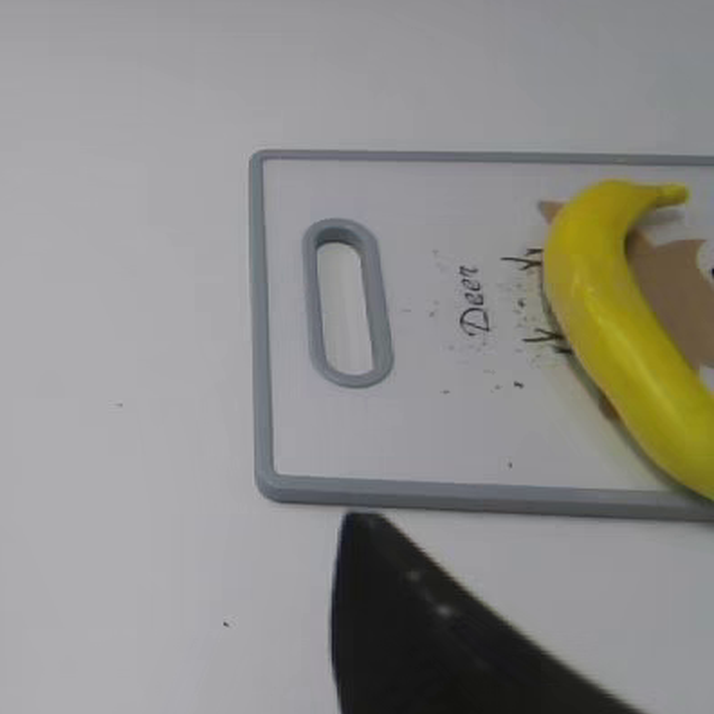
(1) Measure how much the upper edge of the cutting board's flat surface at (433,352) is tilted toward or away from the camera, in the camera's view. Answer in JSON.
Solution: {"direction": "away", "degrees": 38}
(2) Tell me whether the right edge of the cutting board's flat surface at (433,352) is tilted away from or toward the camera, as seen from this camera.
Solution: away
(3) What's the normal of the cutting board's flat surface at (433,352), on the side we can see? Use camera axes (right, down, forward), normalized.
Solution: x=0.17, y=-0.60, z=-0.79
